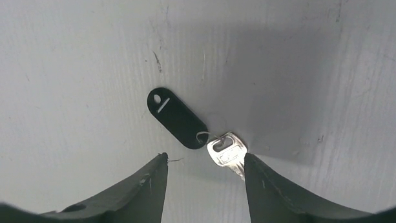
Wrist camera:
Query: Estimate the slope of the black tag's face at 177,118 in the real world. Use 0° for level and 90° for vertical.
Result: 2°
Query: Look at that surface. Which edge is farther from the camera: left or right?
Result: Left
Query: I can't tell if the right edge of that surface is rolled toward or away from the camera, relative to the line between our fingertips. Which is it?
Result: Toward
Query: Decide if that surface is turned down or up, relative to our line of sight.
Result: Down
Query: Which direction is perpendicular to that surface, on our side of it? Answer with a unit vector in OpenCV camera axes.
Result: x=-0.34, y=0.27, z=-0.90
